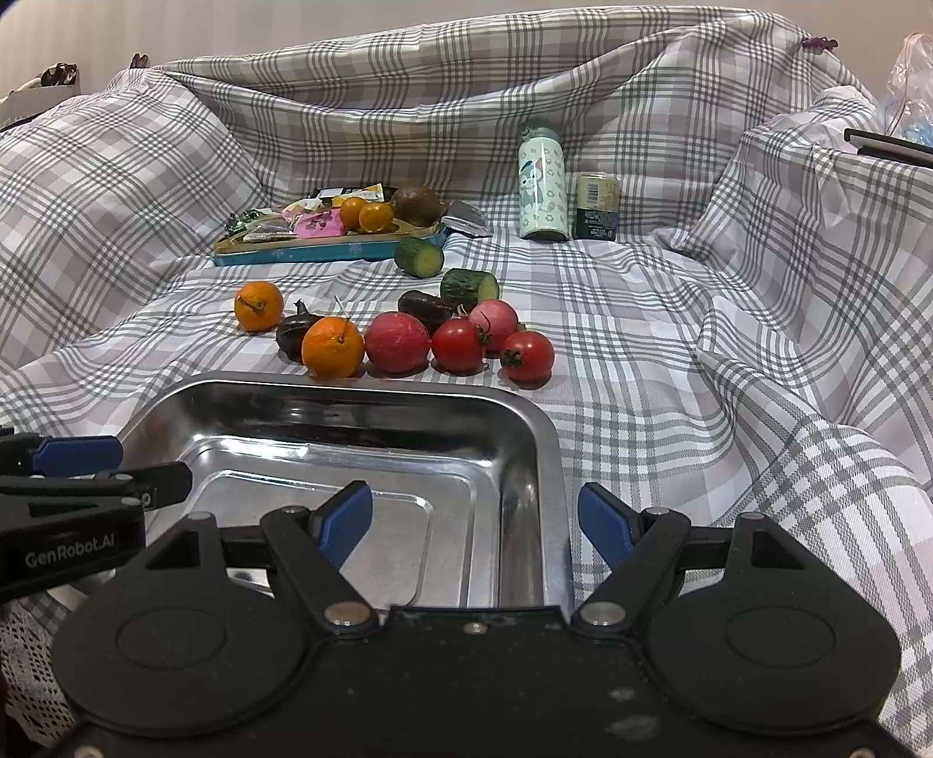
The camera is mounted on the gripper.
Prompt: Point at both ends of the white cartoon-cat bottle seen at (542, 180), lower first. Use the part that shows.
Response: (546, 241) and (538, 121)

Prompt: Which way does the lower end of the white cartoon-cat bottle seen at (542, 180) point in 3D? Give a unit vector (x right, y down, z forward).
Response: x=-0.01, y=0.99, z=-0.14

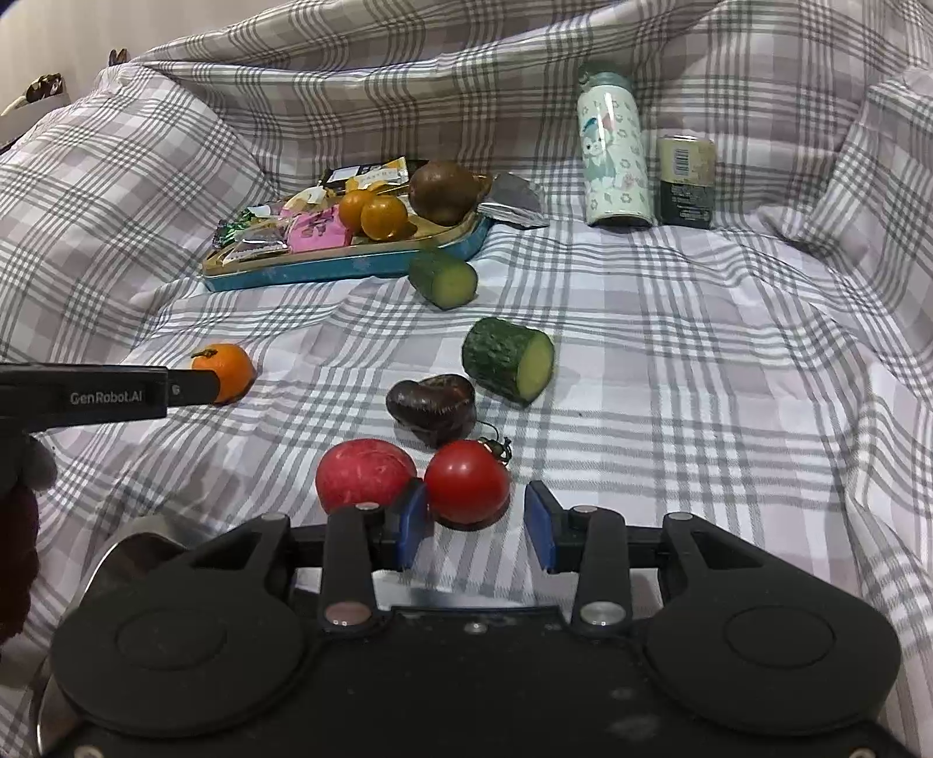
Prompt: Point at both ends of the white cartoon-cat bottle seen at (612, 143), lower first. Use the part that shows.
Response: (619, 227) and (600, 61)

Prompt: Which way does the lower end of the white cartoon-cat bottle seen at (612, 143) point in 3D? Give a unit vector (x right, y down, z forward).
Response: x=-0.02, y=1.00, z=-0.01

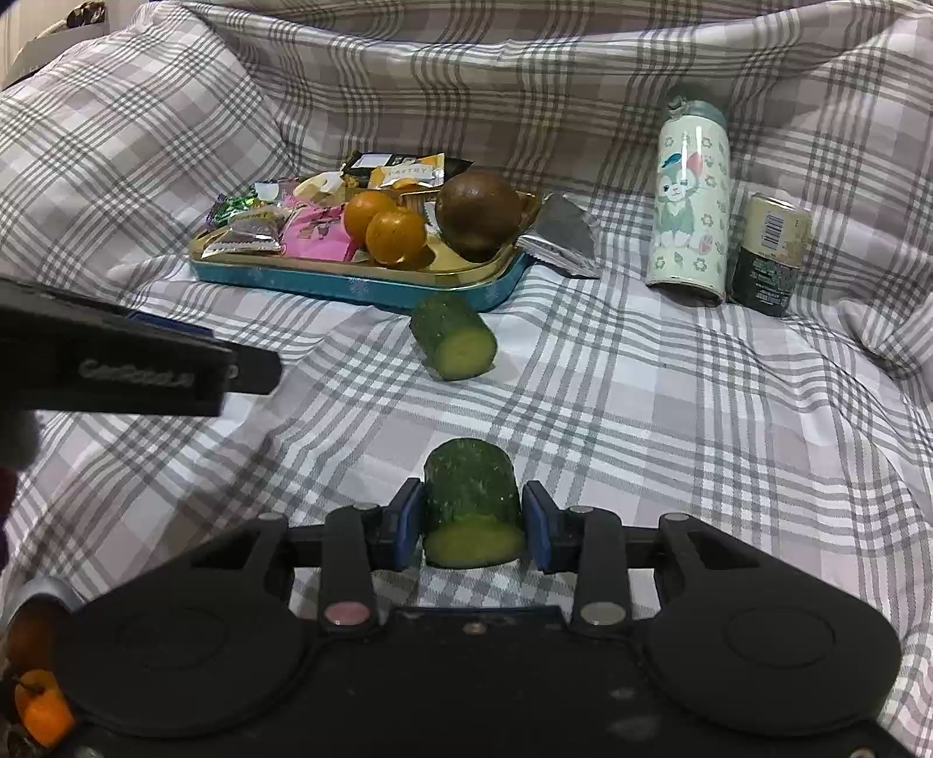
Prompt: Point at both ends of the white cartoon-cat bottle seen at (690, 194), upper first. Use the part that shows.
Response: (690, 96) and (683, 294)

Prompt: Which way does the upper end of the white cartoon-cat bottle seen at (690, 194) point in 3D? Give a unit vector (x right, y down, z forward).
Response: x=0.19, y=-0.98, z=-0.01

